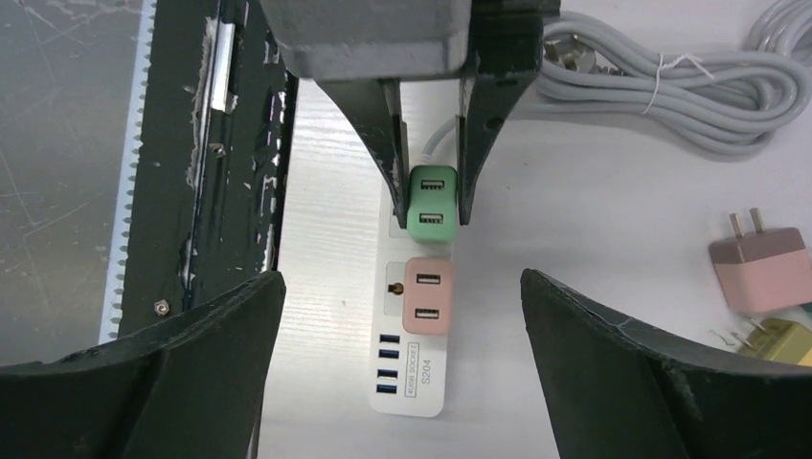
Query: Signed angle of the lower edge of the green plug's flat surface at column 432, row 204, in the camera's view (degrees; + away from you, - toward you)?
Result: -8
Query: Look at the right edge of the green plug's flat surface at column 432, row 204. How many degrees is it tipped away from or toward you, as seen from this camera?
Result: 4° toward
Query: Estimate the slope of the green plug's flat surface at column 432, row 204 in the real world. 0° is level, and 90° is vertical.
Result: 2°
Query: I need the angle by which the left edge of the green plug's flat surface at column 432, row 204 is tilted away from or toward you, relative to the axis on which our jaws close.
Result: 7° away
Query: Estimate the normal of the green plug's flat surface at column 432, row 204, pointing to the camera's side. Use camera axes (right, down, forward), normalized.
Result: [-0.13, -0.07, -0.99]
